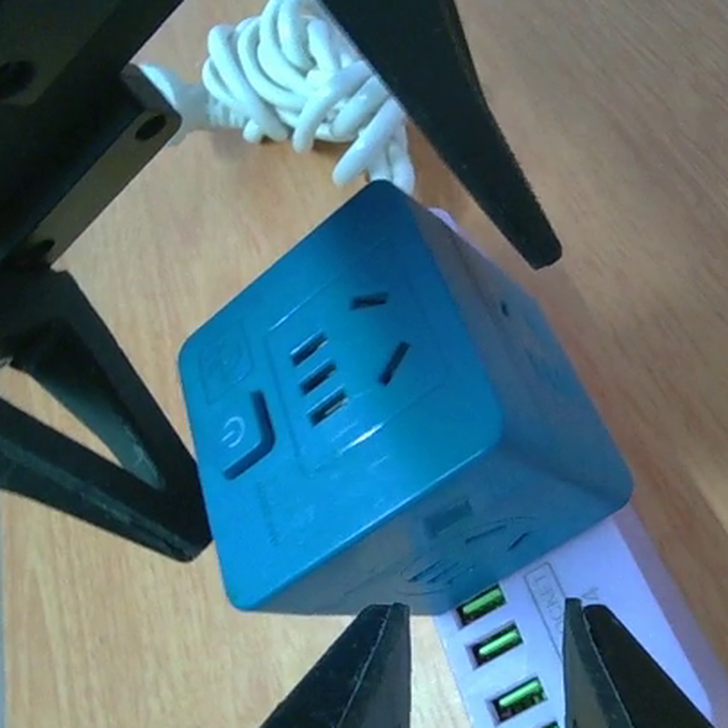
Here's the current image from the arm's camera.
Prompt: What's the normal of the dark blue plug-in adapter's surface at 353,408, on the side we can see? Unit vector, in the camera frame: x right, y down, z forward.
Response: [-0.61, -0.31, -0.73]

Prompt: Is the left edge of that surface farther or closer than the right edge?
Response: farther

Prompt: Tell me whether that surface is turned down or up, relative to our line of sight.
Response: up

